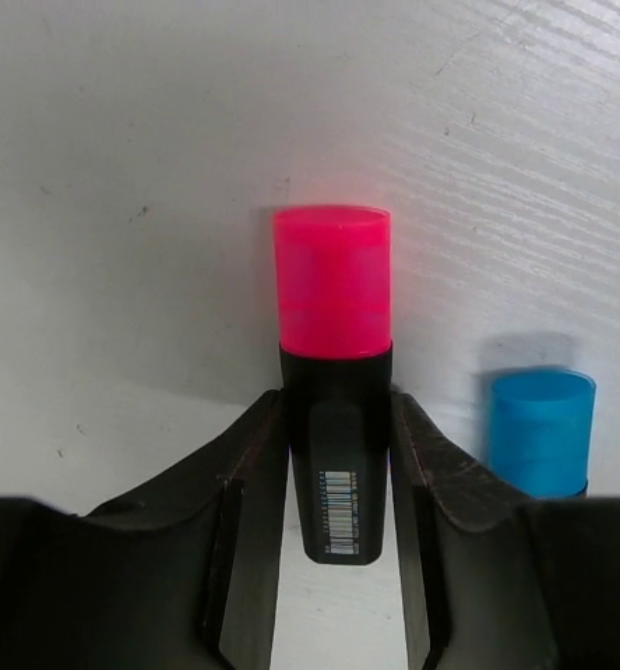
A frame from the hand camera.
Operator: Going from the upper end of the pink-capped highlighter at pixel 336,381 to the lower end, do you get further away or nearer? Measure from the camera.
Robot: further away
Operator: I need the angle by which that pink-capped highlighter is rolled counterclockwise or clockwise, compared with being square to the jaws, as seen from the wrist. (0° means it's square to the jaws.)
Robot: 1° counterclockwise
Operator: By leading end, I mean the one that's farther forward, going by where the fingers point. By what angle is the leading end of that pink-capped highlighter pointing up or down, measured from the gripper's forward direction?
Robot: 65° up
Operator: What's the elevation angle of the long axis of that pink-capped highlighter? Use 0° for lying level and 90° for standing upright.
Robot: 0°
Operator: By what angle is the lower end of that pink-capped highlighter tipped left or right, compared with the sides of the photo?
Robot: 3° right
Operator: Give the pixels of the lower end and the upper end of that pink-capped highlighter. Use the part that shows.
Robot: 347,564 and 326,205
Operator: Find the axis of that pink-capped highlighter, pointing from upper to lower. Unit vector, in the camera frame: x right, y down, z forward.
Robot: [0.07, 0.91, 0.42]
